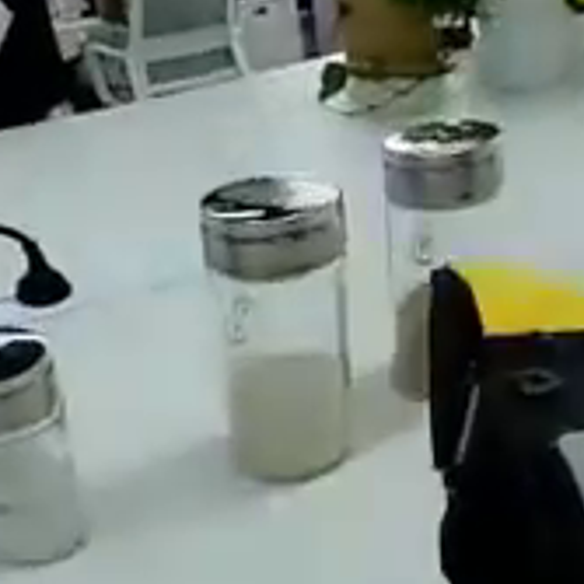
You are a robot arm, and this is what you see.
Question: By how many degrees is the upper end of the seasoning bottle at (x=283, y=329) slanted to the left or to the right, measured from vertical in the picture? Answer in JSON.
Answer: {"direction": "left", "degrees": 3}

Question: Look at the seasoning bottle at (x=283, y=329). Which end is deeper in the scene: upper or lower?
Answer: The lower end

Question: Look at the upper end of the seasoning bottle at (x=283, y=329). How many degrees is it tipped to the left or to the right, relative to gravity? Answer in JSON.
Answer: {"direction": "none", "degrees": 0}

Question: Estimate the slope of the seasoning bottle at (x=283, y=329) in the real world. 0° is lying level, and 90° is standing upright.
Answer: 89 deg

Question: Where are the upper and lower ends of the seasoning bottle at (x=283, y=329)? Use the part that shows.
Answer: (x=272, y=176) and (x=289, y=481)

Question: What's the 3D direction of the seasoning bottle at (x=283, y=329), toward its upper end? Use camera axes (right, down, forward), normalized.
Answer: (-0.07, -0.89, -0.45)

